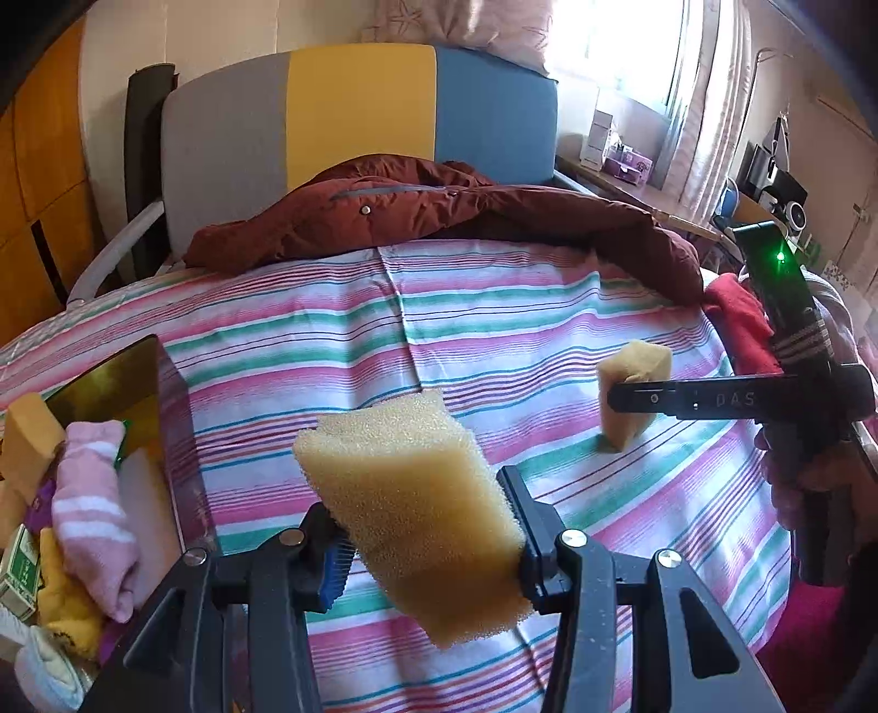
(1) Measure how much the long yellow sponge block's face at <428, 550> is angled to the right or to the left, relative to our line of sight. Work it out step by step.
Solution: Normal (right, down, forward): (0.04, 0.09, -0.99)
Result: 1 degree right.
